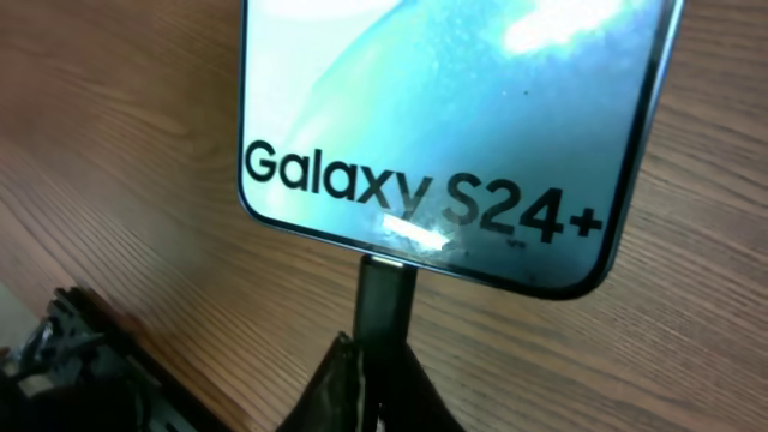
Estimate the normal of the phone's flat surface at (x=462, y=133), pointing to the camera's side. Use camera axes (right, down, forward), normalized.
(-0.30, 0.17, -0.94)
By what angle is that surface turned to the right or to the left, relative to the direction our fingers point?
18° to the left
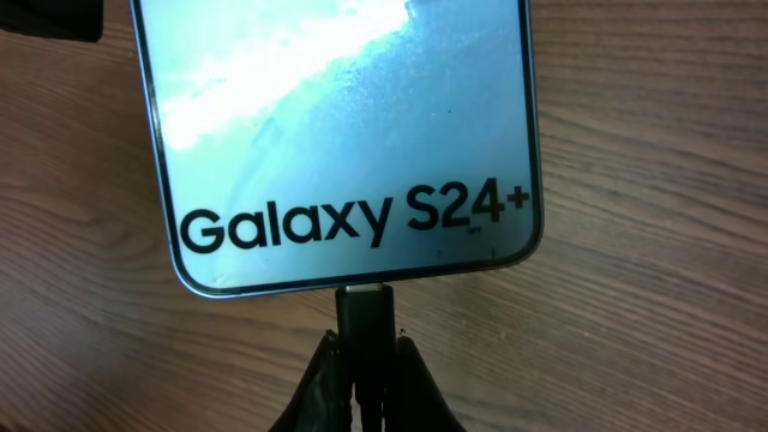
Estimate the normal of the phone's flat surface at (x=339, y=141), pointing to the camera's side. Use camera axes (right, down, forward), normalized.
(0.04, 0.12, -0.99)
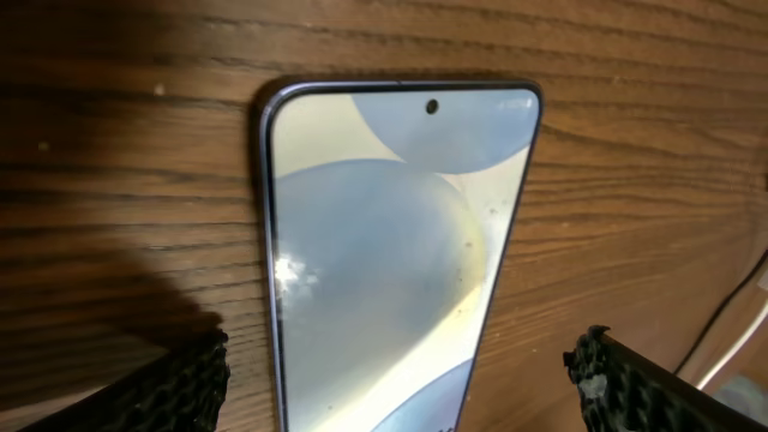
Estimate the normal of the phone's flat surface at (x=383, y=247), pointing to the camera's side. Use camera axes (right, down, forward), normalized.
(0.47, 0.43, -0.77)
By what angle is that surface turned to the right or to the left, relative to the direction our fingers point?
29° to the right
